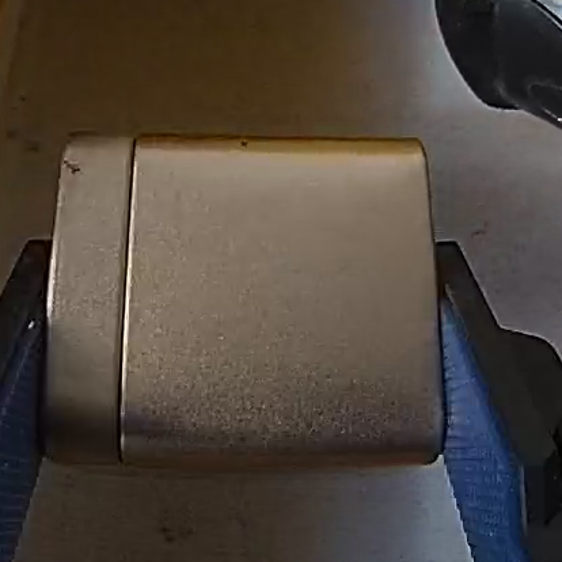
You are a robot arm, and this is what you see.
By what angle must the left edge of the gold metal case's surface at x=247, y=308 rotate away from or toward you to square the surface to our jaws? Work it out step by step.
Normal (right, down, forward): x=0.10, y=-0.21, z=-0.97
Line between the fingertips: x=1.00, y=0.00, z=0.07
Result: turn it 2 degrees away from me

